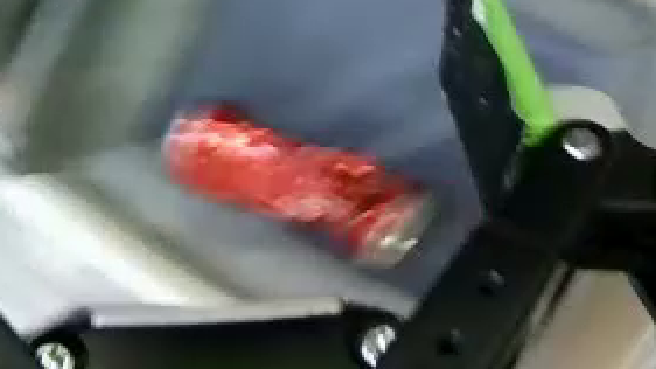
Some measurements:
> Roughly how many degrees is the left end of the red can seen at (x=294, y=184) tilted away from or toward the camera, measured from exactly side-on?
8 deg away
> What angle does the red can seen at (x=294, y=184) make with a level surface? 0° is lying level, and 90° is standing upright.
5 deg
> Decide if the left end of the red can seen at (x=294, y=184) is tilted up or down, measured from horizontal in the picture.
up
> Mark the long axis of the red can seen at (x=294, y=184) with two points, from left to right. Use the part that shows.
(x=165, y=133) and (x=425, y=229)
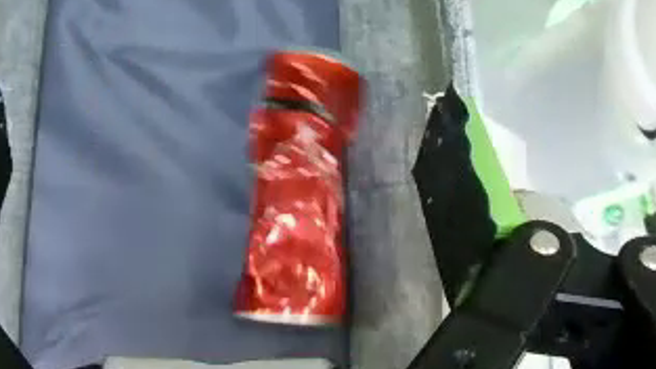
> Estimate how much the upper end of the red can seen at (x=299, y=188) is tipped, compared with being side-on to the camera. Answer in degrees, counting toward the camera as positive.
-14
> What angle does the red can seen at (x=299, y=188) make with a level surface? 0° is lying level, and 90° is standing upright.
5 deg
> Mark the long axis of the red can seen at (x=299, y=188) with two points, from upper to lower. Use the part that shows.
(x=309, y=52) and (x=286, y=323)
